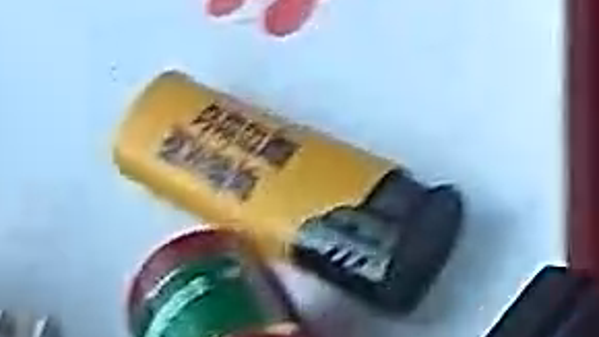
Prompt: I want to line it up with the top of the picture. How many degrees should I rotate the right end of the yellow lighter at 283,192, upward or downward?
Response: Turn it 27 deg up

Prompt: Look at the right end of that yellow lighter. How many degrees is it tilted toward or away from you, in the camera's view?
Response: 43 deg toward

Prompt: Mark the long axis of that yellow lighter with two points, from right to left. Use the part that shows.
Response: 446,270 and 124,106

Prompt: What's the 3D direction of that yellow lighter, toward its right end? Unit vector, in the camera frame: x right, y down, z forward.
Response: x=0.69, y=0.29, z=-0.67

